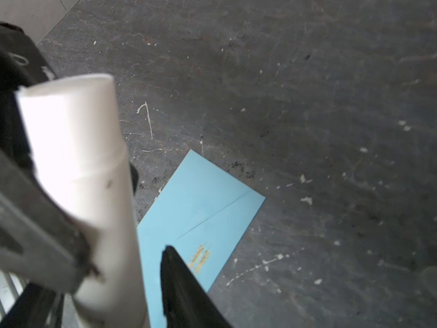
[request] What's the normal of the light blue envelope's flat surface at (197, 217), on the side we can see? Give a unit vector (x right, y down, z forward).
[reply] (0.06, -0.28, -0.96)
